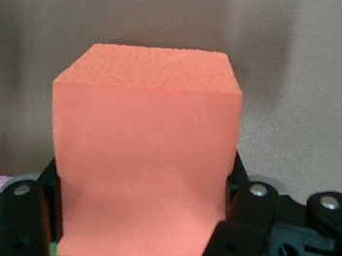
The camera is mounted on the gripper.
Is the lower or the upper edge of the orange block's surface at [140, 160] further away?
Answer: Lower
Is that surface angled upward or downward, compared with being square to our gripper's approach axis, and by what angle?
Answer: Down by 8 deg
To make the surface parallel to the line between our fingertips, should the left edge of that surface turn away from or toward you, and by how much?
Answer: Turn it away from me by 1 deg
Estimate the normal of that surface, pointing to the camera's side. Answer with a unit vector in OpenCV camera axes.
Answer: [0.01, 0.47, -0.88]
